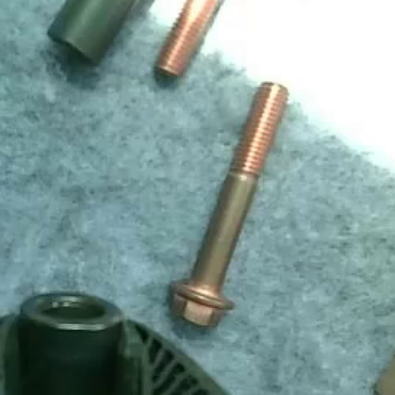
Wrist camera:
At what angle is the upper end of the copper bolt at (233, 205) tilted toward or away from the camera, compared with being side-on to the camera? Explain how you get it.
Ends: upper (276, 84); lower (191, 322)
Axis, lower to upper (right, down, forward): [0.33, -0.94, 0.05]
Result: 3 degrees away from the camera
